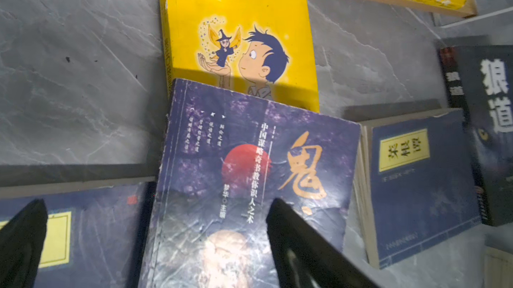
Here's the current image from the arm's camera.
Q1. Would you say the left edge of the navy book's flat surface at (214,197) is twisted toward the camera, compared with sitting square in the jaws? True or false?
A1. True.

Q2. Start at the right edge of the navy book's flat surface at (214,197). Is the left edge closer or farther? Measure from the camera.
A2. Closer.

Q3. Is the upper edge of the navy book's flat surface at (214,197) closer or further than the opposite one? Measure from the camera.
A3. Closer.

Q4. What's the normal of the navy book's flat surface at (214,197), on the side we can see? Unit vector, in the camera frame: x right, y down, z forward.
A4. (0.53, 0.08, -0.84)

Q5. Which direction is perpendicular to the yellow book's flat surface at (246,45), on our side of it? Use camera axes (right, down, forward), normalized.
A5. (0.57, 0.13, -0.81)

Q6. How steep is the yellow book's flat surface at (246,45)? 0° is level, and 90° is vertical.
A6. 6°.

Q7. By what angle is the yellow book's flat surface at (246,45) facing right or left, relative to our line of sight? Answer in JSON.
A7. {"direction": "right", "degrees": 34}

